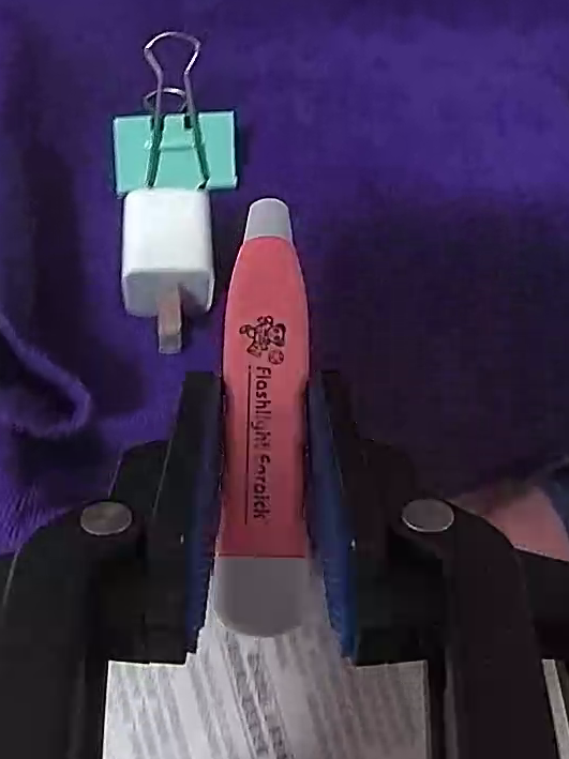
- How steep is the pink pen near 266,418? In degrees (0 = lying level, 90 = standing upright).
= 4 degrees.
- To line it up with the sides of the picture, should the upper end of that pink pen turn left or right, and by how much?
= Turn it 1 degree left.
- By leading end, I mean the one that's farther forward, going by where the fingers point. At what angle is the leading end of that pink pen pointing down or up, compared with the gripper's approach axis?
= 44 degrees up.
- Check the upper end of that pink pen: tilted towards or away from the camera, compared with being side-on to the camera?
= Away.
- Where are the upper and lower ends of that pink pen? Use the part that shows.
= 268,199 and 263,636
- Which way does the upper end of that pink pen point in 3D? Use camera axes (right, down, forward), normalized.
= (0.00, -0.96, 0.29)
